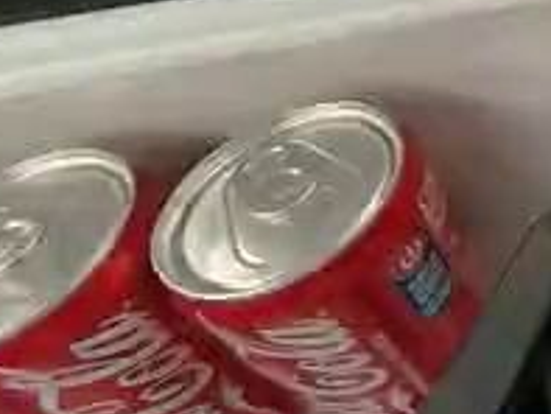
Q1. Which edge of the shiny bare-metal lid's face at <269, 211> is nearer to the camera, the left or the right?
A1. Right.

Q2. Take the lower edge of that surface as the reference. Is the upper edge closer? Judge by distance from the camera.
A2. No.

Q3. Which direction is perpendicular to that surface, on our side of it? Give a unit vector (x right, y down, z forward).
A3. x=-0.45, y=-0.47, z=-0.76

